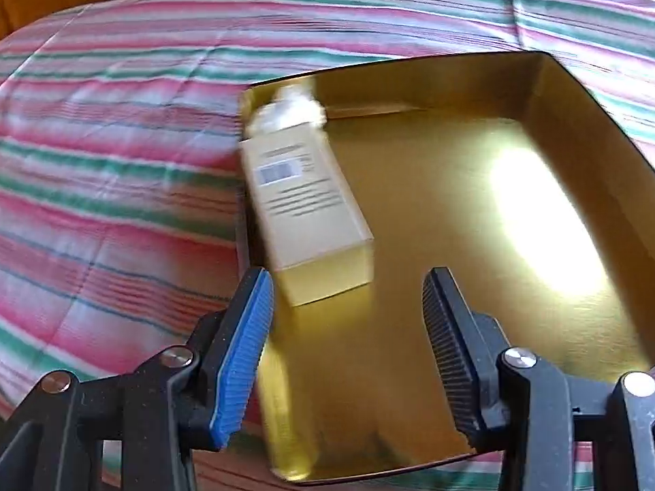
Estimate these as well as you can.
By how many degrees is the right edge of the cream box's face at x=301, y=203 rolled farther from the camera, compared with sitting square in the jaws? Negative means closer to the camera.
-1
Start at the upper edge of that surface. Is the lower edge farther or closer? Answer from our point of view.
closer
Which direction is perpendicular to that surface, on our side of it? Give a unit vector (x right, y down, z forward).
x=-0.05, y=-0.50, z=-0.86
